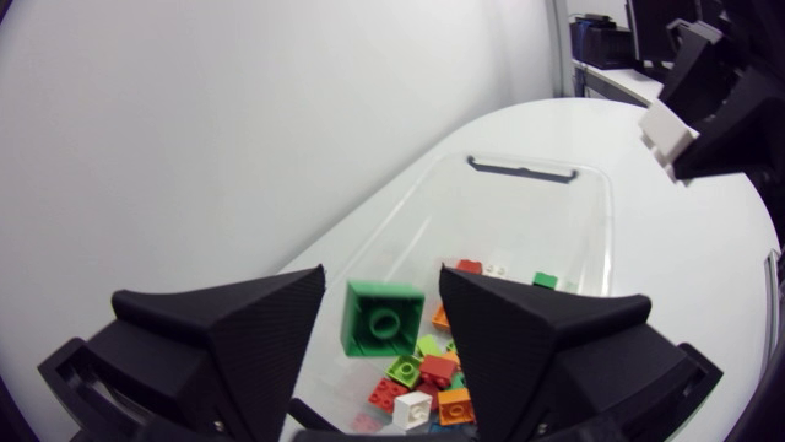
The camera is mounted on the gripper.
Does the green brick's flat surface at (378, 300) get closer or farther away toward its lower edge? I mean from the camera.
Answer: Farther away.
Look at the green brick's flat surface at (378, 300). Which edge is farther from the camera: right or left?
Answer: Right.
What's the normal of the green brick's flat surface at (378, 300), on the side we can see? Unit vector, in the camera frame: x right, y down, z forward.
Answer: x=0.32, y=0.17, z=-0.93
